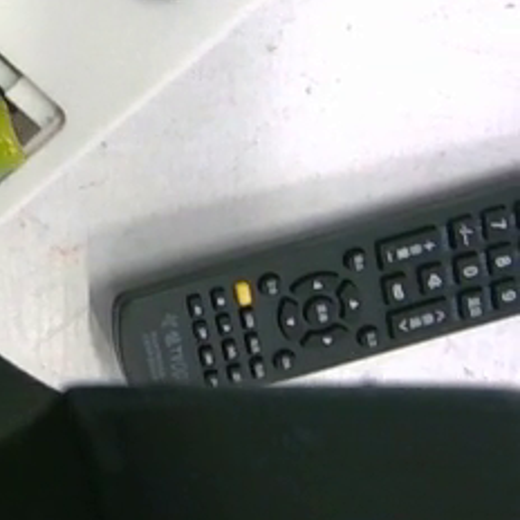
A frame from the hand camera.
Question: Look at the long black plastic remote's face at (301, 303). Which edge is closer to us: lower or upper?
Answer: upper

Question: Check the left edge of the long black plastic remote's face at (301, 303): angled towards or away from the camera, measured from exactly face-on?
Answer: towards

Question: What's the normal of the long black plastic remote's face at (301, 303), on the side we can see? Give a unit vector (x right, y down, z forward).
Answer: x=0.43, y=0.36, z=-0.83

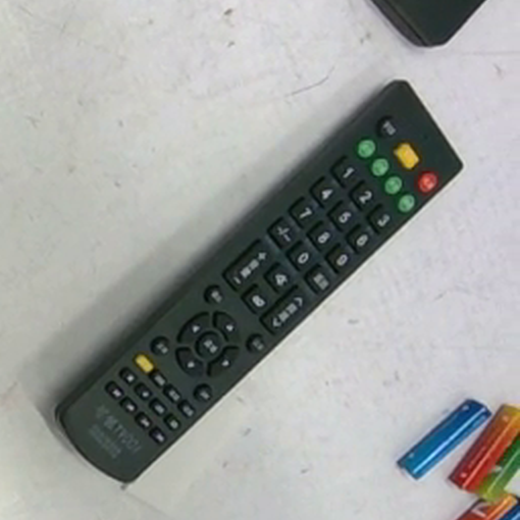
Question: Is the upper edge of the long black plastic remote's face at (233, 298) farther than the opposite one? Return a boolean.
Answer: false

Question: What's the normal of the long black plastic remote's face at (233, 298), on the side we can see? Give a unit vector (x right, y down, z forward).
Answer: x=0.53, y=0.18, z=-0.83

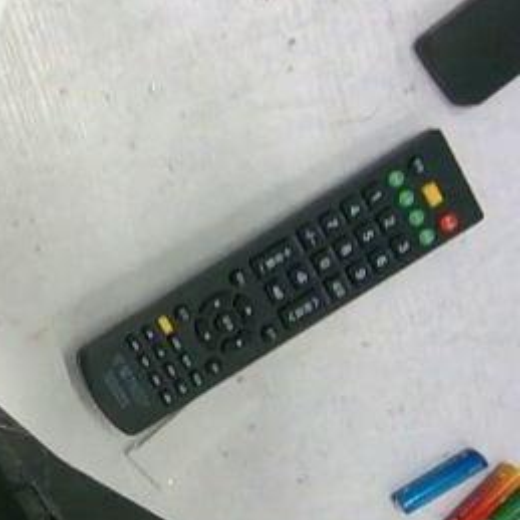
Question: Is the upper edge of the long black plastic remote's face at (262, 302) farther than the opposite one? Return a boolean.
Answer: false

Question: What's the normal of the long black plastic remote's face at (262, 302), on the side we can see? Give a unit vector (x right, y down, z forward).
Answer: x=0.43, y=0.09, z=-0.90

